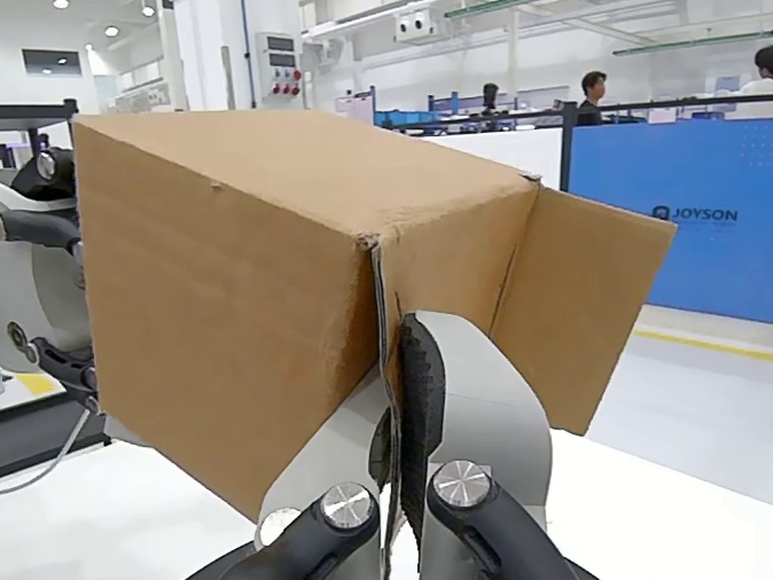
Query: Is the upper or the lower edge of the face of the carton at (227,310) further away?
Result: lower
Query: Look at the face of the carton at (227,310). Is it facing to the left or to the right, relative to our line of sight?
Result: left
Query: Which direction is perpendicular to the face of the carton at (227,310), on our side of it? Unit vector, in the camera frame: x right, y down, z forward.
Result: (-0.47, 0.25, -0.84)
